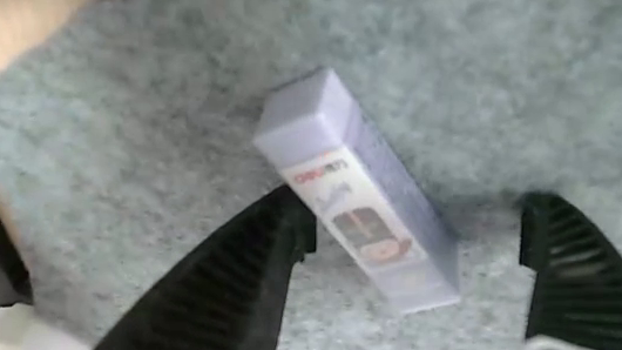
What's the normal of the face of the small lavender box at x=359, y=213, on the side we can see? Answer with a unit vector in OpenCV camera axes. x=-0.21, y=0.69, z=-0.69
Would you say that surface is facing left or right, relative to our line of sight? Left.
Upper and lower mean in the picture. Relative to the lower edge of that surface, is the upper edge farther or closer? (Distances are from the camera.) Closer.
